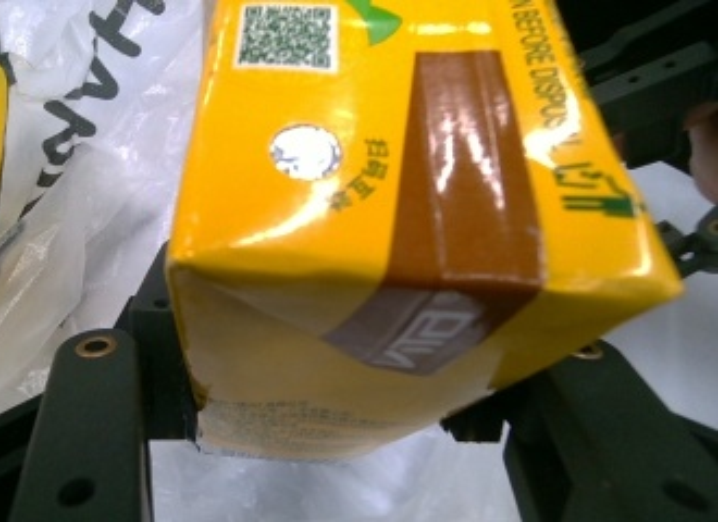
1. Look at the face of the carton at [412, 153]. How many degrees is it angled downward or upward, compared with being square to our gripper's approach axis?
Up by 41°
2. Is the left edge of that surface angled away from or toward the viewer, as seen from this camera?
Toward
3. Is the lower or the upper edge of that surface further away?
Upper
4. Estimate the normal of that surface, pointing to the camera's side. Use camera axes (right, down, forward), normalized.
(0.22, -0.41, -0.89)
